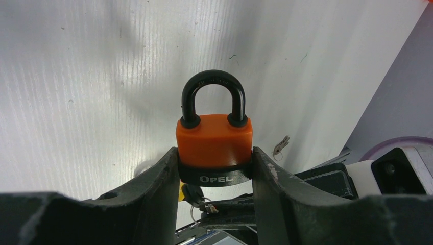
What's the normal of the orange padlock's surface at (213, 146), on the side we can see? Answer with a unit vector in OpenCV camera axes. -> (0.05, 0.46, -0.89)
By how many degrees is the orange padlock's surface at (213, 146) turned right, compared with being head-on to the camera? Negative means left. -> 3
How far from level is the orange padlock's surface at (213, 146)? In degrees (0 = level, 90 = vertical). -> 31°
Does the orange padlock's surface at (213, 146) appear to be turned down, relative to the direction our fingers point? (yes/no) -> No
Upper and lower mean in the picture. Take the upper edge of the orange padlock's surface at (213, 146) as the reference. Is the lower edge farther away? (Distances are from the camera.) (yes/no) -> Yes
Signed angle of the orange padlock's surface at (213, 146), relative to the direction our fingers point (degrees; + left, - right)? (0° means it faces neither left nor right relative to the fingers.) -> -4
